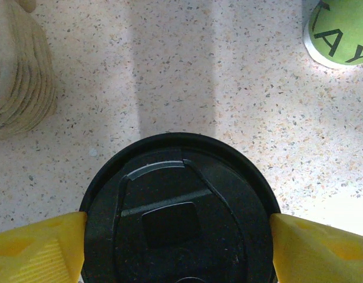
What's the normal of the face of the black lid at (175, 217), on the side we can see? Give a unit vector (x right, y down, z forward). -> x=0.00, y=-0.08, z=-1.00
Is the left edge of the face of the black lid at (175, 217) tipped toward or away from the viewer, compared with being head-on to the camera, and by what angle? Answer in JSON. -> {"direction": "away", "degrees": 2}
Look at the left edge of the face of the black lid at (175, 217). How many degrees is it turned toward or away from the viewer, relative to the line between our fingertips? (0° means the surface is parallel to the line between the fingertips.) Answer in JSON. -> {"direction": "away", "degrees": 1}
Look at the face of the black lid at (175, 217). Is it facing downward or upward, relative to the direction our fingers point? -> Up
